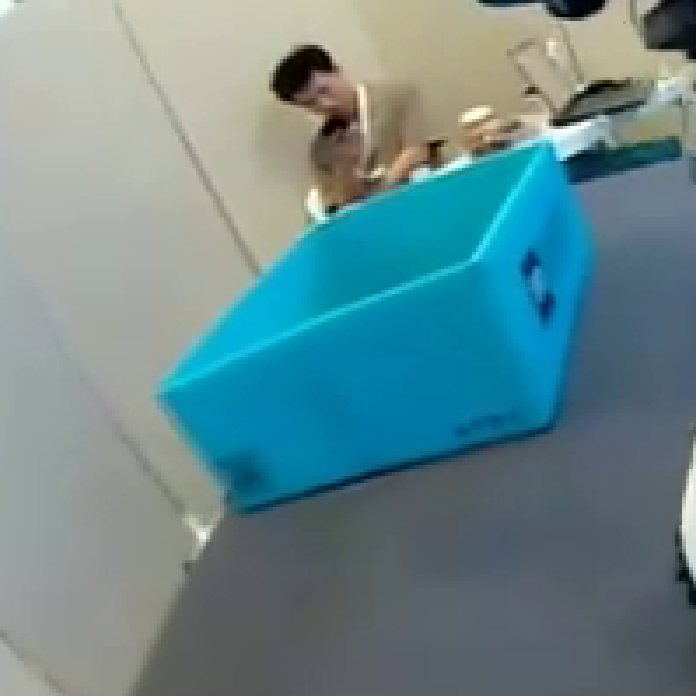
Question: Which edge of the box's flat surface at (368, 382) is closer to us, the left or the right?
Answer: right

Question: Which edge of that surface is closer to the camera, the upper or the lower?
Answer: upper

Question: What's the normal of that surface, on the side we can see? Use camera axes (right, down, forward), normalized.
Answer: x=-0.30, y=0.52, z=-0.80

